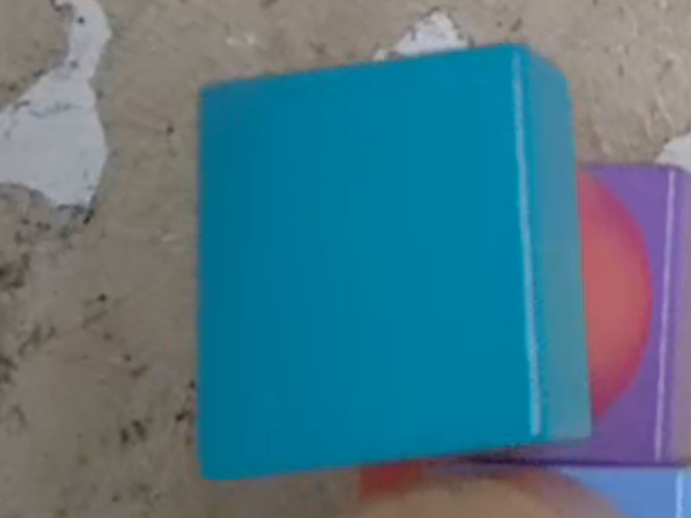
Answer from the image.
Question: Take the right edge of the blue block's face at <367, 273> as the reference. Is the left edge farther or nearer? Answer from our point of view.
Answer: farther

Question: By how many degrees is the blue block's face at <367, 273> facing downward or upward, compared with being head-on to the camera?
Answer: upward by 6 degrees

